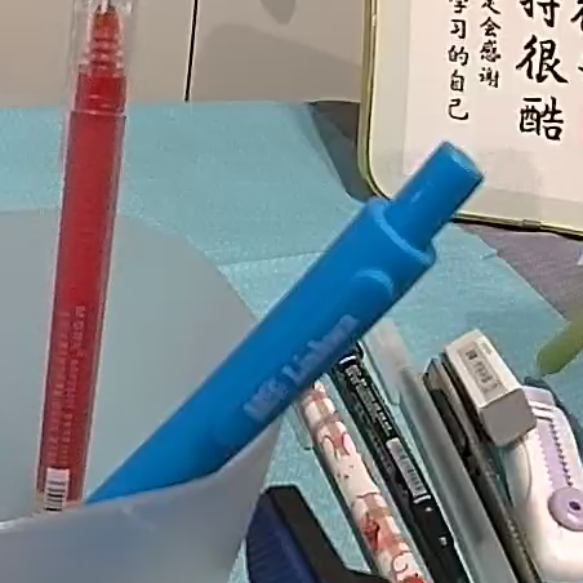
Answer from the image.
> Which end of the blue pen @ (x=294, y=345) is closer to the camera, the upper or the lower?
upper
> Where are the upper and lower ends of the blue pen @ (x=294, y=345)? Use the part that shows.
(x=466, y=157) and (x=109, y=524)
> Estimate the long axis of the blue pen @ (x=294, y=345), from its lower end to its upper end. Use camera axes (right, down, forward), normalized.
(0.62, -0.67, -0.40)
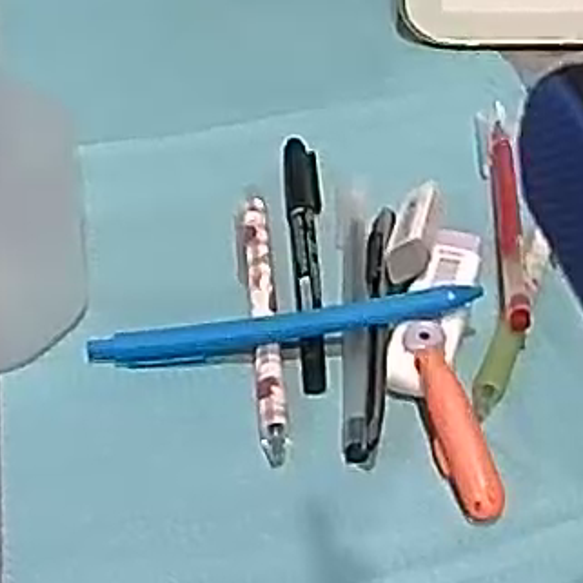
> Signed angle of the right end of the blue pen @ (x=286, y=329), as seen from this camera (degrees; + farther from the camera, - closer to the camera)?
0
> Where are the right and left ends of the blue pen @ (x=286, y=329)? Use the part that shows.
(x=482, y=291) and (x=88, y=354)
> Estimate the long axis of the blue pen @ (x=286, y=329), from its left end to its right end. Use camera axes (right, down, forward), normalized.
(0.99, -0.15, 0.01)
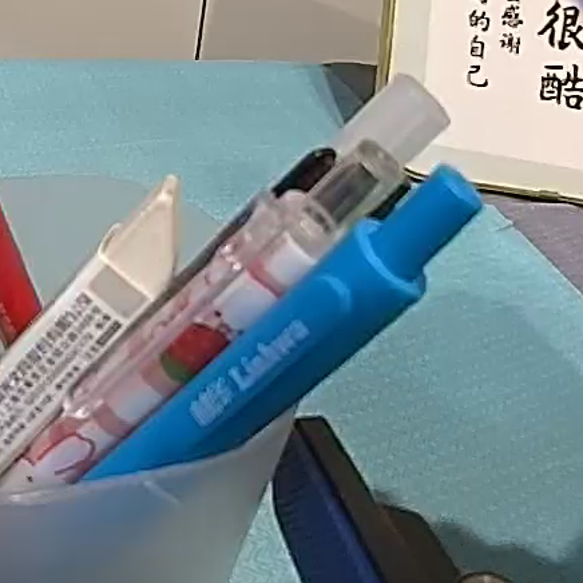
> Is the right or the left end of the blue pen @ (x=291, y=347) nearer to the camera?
right
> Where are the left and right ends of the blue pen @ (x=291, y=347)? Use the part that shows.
(x=100, y=495) and (x=472, y=188)
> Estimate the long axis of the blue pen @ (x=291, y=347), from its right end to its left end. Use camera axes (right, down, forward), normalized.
(-0.73, 0.63, 0.26)
